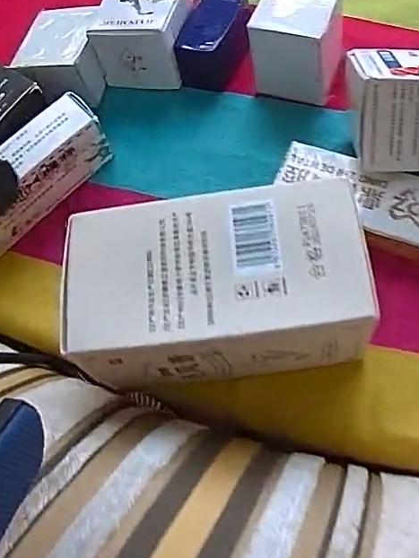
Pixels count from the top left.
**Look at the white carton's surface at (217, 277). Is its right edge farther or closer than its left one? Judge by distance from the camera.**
closer

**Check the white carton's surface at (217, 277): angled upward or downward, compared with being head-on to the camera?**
up

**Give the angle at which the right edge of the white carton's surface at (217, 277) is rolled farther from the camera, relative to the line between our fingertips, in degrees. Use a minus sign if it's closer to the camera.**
-4

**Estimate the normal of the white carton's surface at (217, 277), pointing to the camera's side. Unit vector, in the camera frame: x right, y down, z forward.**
(-0.16, -0.37, -0.91)

